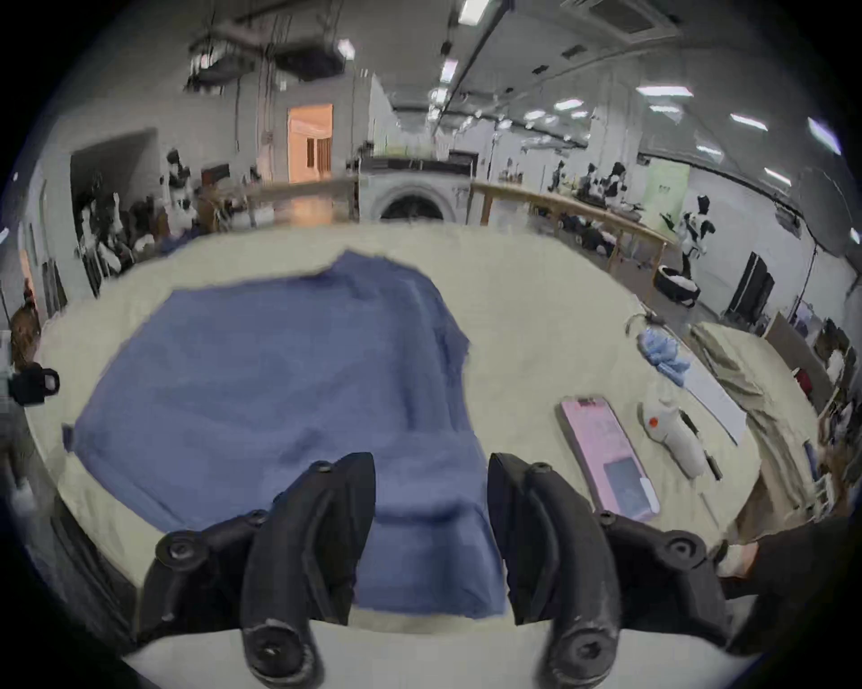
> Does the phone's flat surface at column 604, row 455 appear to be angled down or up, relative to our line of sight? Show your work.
Normal (right, down, forward): [0.11, -0.76, -0.64]
Result: Up
